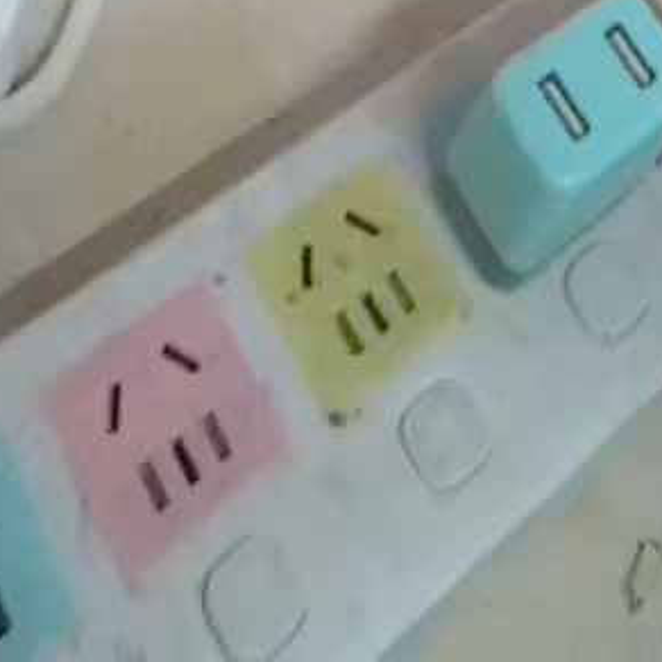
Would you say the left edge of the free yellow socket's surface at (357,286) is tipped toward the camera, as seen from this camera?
yes
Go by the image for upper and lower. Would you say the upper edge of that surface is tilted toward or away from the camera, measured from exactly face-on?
away
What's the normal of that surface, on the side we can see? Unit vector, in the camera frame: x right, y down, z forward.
x=0.14, y=-0.38, z=-0.91
